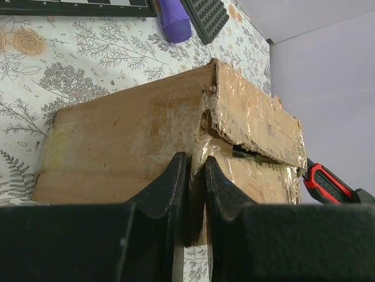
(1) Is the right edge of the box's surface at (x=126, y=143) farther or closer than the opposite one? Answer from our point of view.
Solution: Closer.
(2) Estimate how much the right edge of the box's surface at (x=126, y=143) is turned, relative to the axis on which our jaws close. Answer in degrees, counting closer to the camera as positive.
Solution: 38
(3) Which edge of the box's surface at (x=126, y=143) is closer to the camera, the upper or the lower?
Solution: Lower.
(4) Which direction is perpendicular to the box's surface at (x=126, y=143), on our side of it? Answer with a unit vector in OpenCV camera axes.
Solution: (-0.65, -0.23, -0.72)
